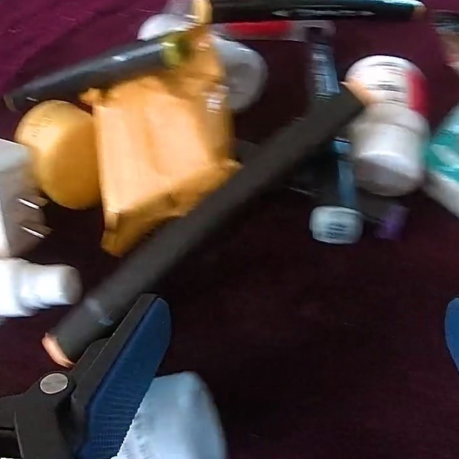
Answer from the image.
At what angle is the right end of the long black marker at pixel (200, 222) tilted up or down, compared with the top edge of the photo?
Up by 40°.
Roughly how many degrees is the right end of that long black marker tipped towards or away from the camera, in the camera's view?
Away by 3°.
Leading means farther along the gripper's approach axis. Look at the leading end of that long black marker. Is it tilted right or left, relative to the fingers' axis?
Right.
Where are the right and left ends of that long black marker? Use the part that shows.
(358, 97) and (48, 353)
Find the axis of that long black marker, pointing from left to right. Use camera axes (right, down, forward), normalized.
(0.77, -0.64, 0.08)
